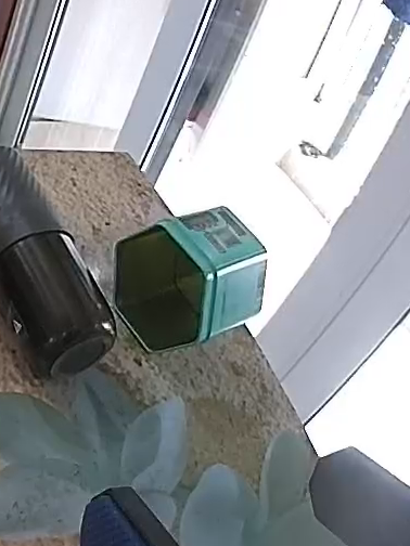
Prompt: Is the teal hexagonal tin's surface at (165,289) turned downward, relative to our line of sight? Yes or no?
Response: yes

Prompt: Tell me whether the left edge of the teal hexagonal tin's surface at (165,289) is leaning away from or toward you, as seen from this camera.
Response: away

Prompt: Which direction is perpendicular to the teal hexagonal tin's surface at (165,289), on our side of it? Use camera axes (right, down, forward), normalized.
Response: [-0.62, 0.23, -0.75]

